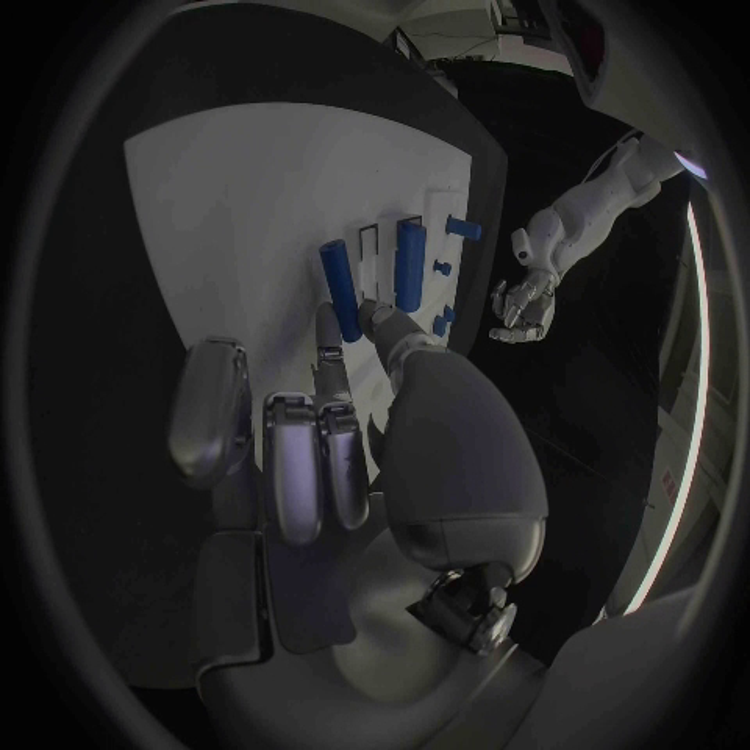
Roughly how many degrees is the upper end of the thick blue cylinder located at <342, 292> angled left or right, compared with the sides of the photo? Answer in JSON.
{"direction": "left", "degrees": 11}

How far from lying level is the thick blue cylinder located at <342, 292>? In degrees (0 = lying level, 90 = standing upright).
4 degrees

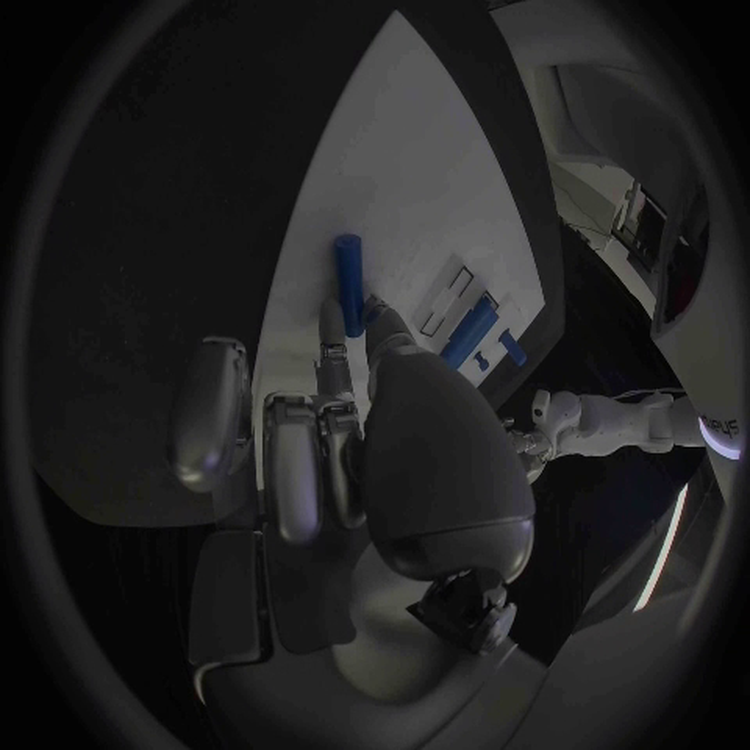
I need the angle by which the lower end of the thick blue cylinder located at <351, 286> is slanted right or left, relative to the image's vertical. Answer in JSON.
{"direction": "right", "degrees": 4}

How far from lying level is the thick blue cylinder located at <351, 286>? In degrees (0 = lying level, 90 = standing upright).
3 degrees

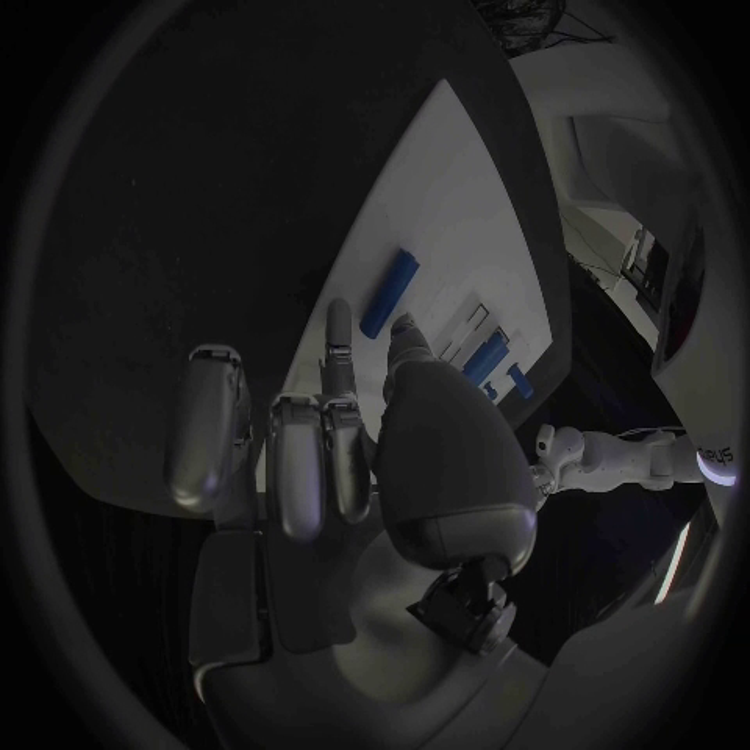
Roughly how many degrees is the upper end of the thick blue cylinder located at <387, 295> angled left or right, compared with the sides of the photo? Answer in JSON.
{"direction": "right", "degrees": 30}

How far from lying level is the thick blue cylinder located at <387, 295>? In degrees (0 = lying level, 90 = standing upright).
0 degrees

